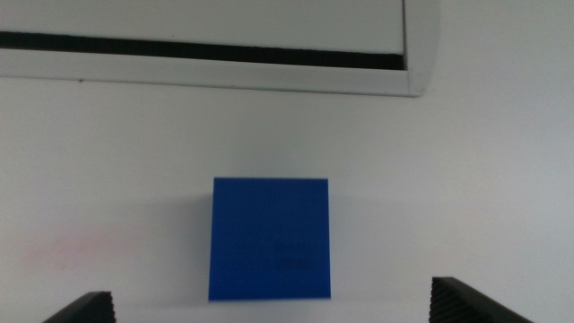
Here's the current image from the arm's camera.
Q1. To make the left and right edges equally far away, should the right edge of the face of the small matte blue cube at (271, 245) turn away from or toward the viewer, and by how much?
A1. Turn it toward the viewer by 1°.

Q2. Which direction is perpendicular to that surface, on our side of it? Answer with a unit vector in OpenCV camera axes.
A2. x=0.05, y=-0.22, z=-0.97

